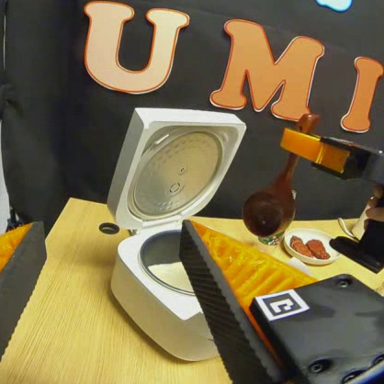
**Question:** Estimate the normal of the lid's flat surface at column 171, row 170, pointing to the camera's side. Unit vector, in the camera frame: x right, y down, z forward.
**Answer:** (0.63, 0.58, -0.51)

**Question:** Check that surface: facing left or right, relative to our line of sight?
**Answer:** right

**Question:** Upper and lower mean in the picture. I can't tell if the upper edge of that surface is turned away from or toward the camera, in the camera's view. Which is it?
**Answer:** toward

